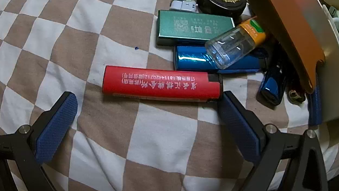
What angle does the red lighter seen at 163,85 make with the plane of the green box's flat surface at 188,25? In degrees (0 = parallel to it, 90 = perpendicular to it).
3°
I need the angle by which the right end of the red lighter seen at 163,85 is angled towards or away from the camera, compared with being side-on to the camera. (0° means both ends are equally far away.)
5° away from the camera
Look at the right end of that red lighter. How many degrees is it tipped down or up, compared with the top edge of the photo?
5° down
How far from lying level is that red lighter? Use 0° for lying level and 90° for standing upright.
2°
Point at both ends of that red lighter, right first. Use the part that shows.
222,88 and 103,78
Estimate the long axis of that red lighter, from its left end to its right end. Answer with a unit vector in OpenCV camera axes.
x=0.99, y=0.08, z=0.13
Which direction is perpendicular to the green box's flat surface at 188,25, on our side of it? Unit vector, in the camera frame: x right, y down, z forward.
x=0.09, y=-0.24, z=-0.97
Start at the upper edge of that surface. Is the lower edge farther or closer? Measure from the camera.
closer
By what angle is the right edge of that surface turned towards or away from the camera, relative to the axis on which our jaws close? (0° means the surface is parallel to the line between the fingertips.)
3° towards the camera
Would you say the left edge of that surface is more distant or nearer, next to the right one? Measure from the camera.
nearer
